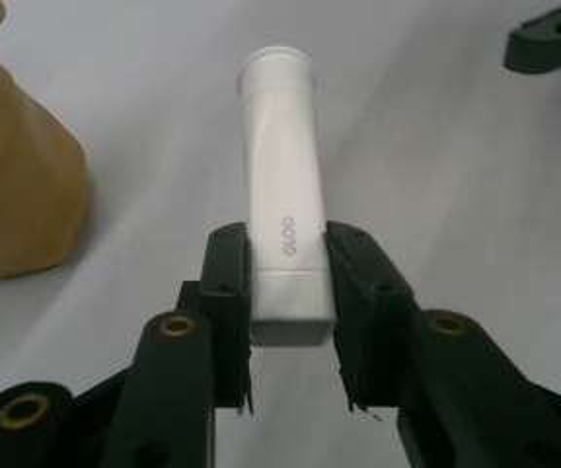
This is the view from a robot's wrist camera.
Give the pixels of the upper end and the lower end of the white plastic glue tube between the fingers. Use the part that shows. x=277, y=46 and x=295, y=345
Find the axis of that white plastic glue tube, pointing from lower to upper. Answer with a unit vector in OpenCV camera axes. (-0.04, -0.89, 0.46)
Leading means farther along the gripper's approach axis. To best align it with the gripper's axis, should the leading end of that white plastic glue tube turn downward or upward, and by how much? turn it 44° downward
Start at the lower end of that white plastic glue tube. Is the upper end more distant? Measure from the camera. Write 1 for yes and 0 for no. 1
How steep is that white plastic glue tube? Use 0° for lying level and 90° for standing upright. 3°
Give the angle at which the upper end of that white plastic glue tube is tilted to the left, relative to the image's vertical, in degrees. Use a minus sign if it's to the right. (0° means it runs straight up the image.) 3
